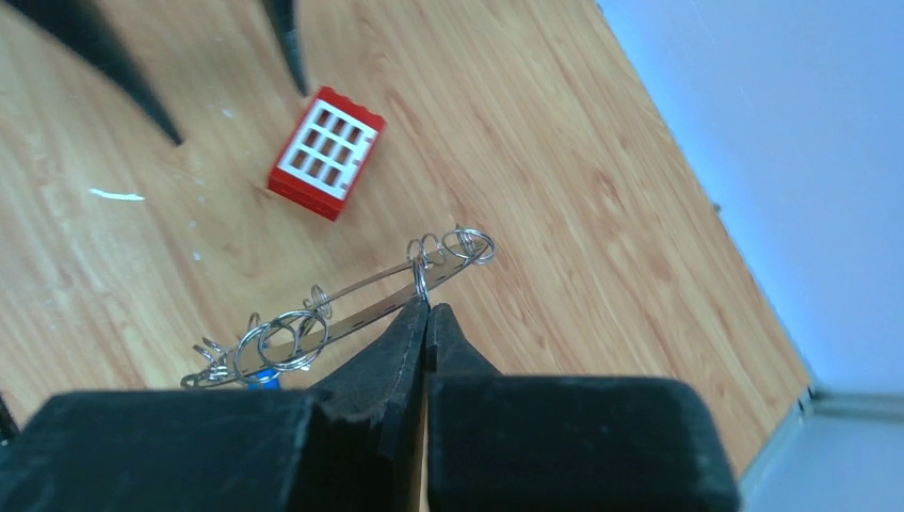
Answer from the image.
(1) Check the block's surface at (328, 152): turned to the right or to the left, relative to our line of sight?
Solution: right
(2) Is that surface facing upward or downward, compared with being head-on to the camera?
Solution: up
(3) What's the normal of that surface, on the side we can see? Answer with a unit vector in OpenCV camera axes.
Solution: [0.39, -0.22, -0.89]
